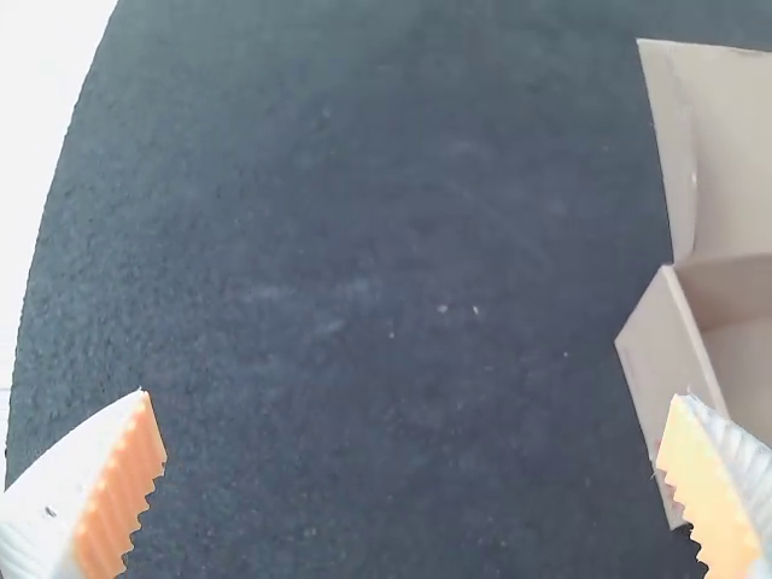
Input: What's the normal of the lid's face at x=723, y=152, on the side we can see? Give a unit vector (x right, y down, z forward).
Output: [0.05, -0.02, -1.00]
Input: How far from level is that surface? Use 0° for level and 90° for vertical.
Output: 31°
